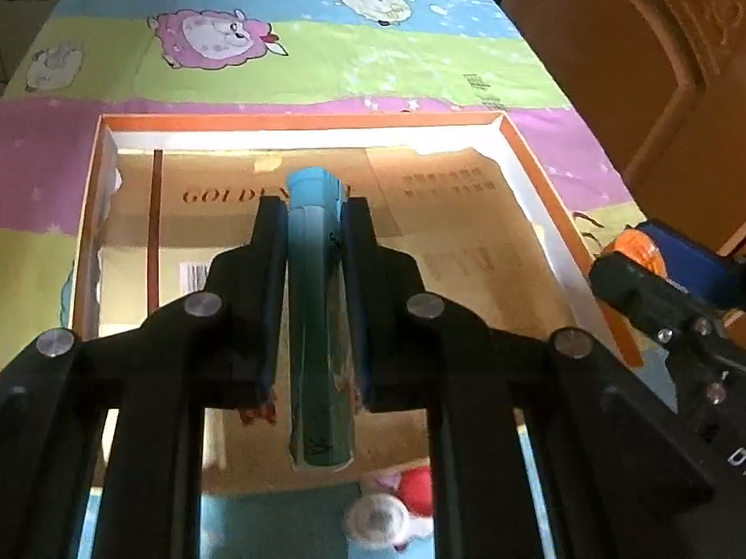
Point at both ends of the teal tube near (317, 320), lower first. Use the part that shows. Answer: (321, 470) and (314, 167)
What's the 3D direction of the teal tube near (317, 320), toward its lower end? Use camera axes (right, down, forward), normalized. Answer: (0.07, 0.98, -0.20)
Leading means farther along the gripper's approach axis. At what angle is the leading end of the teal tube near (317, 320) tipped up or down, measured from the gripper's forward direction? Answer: up by 40°
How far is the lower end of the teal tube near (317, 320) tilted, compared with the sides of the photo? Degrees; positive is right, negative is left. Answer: 1
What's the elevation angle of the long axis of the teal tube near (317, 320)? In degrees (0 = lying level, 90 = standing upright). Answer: 18°
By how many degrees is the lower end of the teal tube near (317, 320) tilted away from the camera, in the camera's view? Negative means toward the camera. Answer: -8
